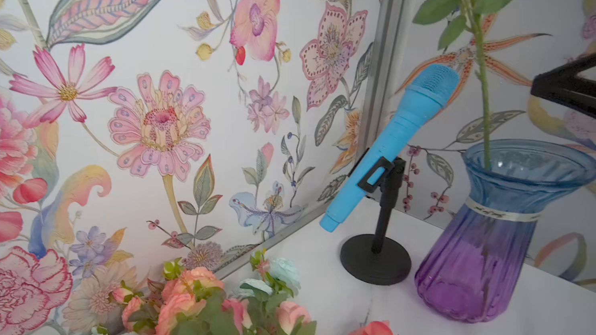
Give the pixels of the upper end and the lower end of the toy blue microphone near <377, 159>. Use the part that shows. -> <447, 66> and <325, 229>
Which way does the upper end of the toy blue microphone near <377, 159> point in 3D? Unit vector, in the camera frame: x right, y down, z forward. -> [0.51, -0.84, -0.17]
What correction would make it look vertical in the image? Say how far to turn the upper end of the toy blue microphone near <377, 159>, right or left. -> turn it left by 37 degrees
